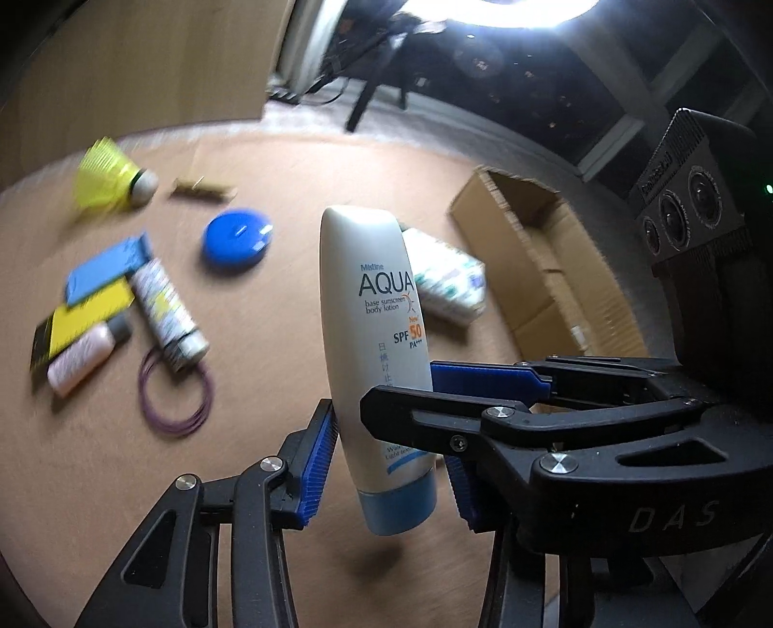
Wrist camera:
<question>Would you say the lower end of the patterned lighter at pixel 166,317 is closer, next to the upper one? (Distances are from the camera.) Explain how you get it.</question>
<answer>Ends: lower 194,366; upper 142,265
Axis, upper to lower (right, down, forward): [0.68, 0.72, -0.14]
Result: yes</answer>
